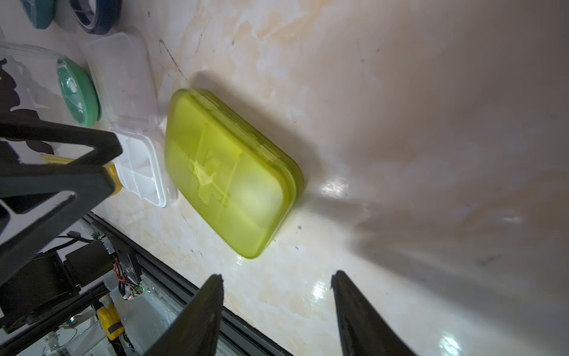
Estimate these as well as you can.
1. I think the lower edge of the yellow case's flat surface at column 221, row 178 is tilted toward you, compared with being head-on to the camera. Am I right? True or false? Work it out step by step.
Normal (right, down, forward): [-0.51, 0.30, -0.80]
Result: False.
